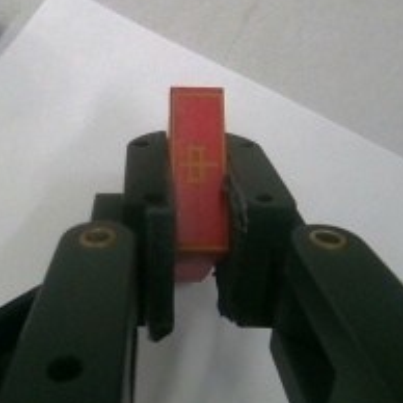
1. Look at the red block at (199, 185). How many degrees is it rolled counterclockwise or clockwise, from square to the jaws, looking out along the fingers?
0°
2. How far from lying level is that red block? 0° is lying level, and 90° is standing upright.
0°
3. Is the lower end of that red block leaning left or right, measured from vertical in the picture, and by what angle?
Right by 2°
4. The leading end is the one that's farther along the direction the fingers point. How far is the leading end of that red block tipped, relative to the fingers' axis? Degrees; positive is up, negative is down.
57
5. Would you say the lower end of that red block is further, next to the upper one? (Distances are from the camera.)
No
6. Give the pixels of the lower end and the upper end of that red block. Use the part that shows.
(202, 281) and (195, 87)
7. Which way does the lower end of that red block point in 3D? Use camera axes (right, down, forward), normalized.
[0.03, 0.95, -0.30]
